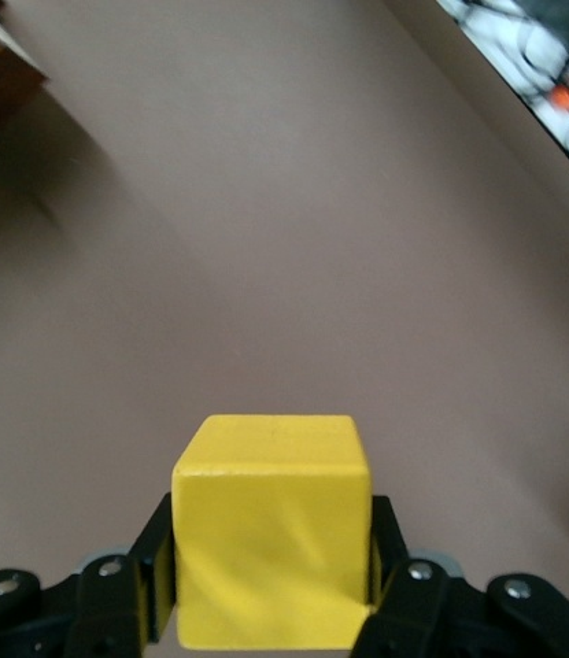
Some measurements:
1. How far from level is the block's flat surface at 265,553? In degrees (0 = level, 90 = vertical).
3°
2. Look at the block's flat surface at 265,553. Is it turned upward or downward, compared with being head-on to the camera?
down
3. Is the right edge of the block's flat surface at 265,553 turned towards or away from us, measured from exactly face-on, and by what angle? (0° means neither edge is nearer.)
towards by 7°
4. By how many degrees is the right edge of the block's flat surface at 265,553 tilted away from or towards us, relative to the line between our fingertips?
towards by 2°
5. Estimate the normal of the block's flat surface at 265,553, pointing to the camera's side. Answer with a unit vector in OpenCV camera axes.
[-0.09, 0.10, -0.99]
